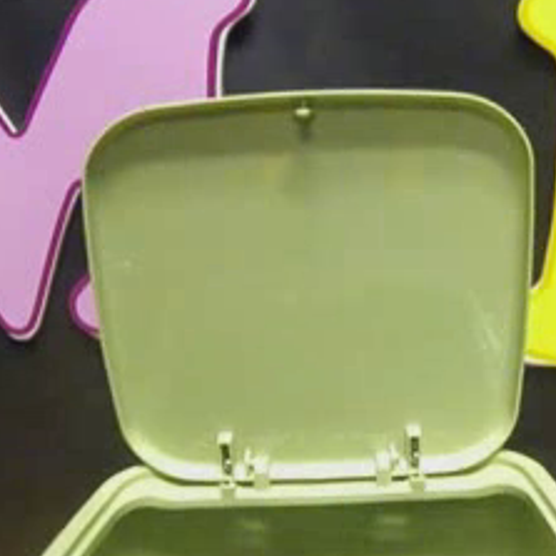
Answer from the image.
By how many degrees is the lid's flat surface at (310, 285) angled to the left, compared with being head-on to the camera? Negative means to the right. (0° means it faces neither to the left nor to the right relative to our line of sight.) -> 1
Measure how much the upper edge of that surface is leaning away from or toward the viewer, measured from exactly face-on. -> Toward by 15 degrees
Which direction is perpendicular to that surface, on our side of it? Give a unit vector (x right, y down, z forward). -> (-0.06, 0.25, -0.97)
